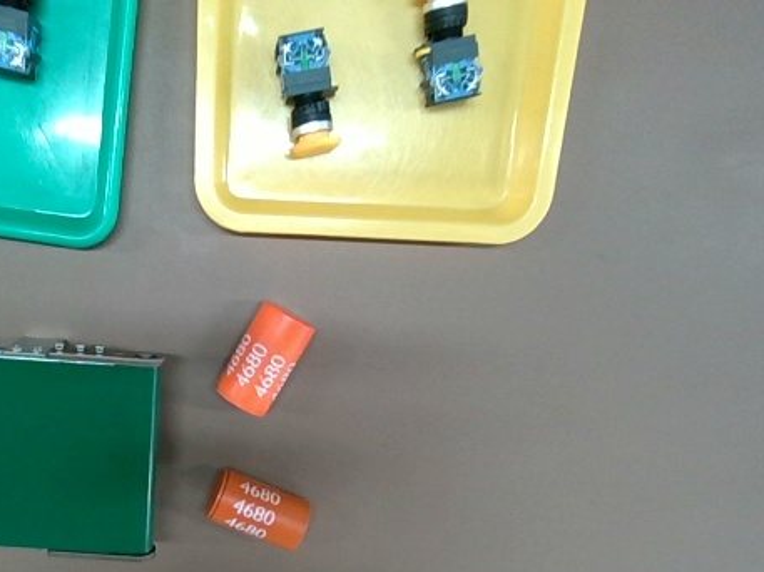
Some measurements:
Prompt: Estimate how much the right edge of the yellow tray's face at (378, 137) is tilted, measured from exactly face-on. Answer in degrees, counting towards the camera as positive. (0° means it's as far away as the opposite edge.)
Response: -13

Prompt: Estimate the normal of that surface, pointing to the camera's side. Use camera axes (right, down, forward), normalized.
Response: x=0.23, y=0.09, z=-0.97

